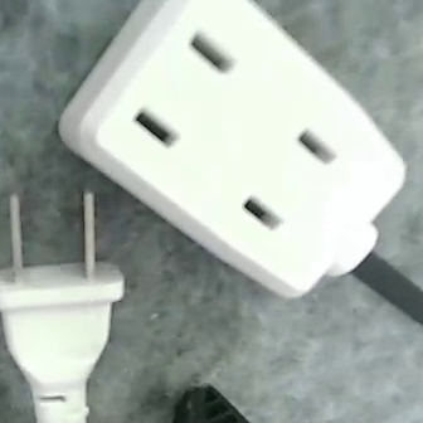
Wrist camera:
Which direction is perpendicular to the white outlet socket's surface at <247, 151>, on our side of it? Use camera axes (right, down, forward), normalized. [0.39, 0.23, -0.89]
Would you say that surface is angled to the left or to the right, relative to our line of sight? right
